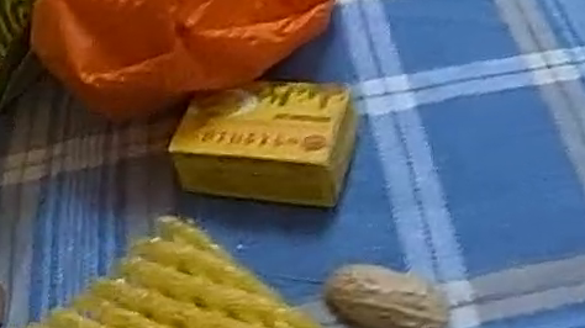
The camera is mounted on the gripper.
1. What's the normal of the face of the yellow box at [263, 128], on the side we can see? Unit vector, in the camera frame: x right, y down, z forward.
(-0.18, -0.64, -0.75)
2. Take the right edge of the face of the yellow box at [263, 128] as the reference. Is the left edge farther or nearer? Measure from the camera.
farther
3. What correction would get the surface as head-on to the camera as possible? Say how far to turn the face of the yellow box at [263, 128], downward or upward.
turn it 43 deg down
